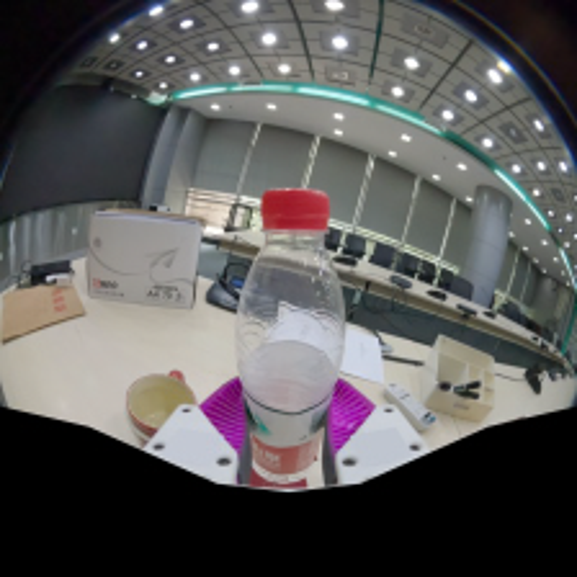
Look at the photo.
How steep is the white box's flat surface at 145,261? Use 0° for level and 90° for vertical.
89°
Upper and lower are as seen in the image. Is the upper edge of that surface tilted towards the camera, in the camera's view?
yes
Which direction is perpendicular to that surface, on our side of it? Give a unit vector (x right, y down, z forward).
x=0.36, y=0.40, z=-0.84
